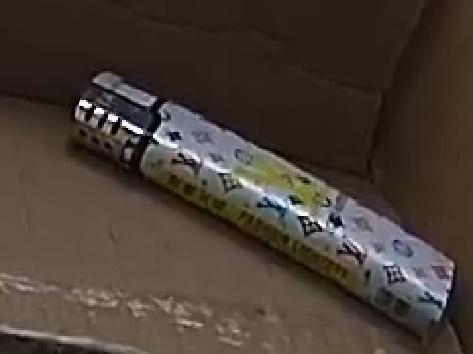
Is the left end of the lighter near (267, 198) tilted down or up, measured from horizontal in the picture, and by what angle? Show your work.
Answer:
Ends: left (77, 100); right (450, 308)
Result: 29° up
